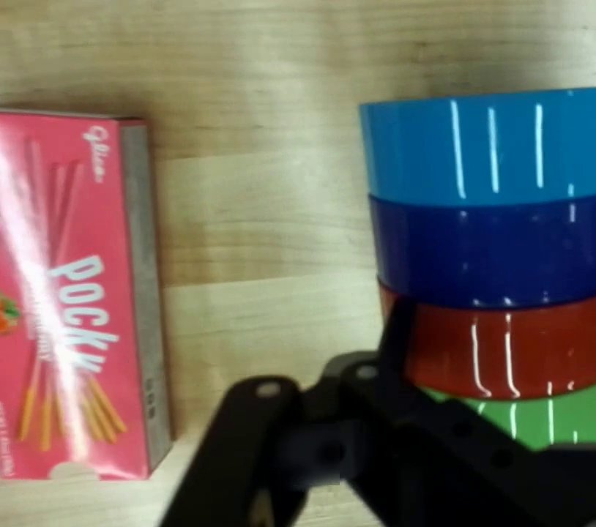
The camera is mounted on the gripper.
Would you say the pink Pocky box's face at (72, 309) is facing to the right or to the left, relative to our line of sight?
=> to the left
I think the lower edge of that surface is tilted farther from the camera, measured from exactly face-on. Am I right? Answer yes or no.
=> yes
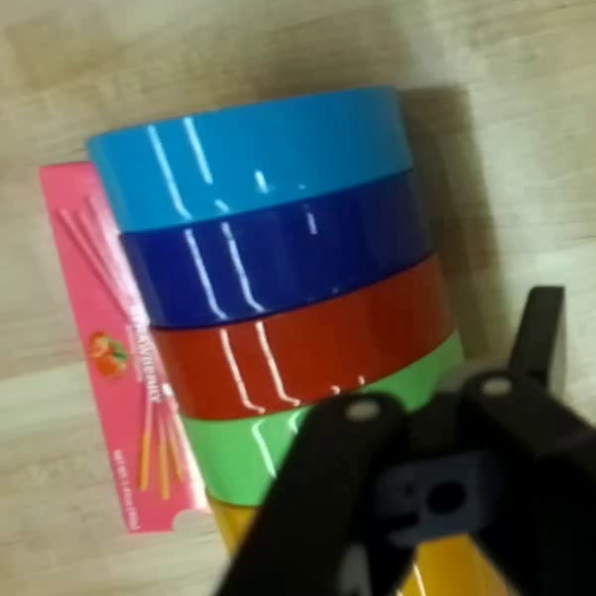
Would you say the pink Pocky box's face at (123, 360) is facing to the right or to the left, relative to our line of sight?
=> to the left
